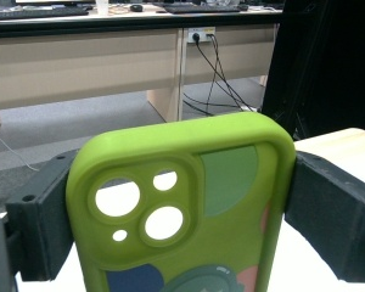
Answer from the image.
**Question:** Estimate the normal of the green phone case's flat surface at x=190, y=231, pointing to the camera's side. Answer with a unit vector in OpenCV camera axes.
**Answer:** x=0.27, y=0.35, z=-0.90

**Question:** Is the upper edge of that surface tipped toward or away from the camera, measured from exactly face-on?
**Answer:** Toward the camera.

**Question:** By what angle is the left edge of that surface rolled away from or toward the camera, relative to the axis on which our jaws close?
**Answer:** Toward the camera by 12 degrees.

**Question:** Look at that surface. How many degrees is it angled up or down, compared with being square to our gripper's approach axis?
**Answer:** Down by 2 degrees.

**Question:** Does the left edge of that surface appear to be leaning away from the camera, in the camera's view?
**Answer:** No.

